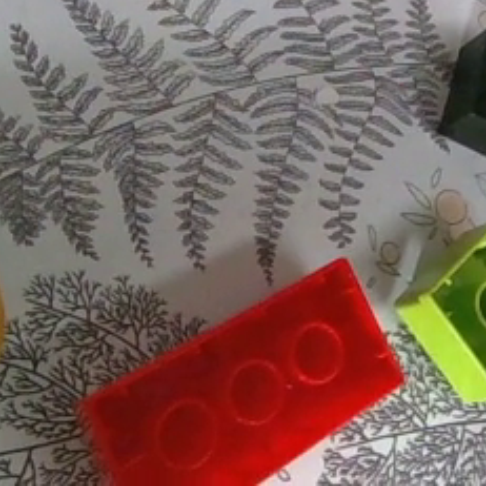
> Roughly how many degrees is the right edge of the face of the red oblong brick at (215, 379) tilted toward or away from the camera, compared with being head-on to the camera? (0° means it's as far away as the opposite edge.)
15 deg away.
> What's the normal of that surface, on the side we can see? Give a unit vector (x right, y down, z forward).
[0.28, -0.18, -0.94]
